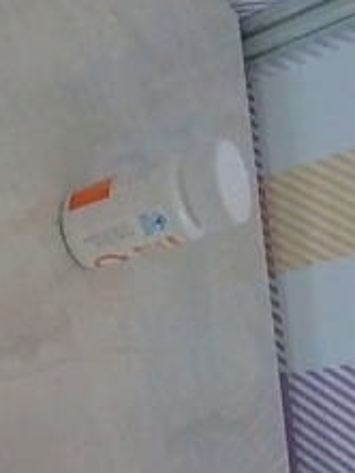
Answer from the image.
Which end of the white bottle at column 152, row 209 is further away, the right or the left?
the left end

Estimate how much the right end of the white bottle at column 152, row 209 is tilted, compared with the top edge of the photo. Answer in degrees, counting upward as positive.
17

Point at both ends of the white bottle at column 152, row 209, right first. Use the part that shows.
column 249, row 180 and column 63, row 236

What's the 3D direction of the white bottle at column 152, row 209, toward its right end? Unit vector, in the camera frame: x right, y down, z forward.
x=0.91, y=-0.22, z=-0.34

